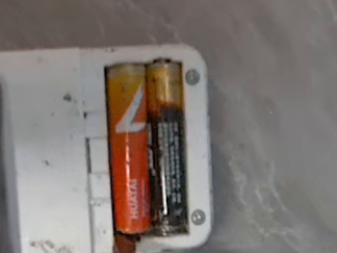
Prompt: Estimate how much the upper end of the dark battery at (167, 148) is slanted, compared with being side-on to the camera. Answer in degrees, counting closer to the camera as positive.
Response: 0

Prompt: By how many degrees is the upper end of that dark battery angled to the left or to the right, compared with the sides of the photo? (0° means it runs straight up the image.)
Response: left by 2 degrees

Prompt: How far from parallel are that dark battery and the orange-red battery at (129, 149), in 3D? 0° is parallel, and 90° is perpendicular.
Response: 3 degrees

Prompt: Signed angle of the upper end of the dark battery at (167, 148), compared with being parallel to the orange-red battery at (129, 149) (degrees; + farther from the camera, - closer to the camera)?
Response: -3

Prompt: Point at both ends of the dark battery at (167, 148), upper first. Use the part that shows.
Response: (164, 59) and (170, 234)

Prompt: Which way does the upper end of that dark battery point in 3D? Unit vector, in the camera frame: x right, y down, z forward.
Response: [-0.04, -1.00, 0.02]

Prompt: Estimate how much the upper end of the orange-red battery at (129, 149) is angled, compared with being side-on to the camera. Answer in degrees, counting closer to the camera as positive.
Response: -3

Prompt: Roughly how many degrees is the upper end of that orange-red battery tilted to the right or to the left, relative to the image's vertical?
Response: left by 3 degrees

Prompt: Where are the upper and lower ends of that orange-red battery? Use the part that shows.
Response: (125, 62) and (133, 235)

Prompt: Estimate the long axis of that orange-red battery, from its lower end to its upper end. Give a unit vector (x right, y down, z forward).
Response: [-0.05, -1.00, 0.08]

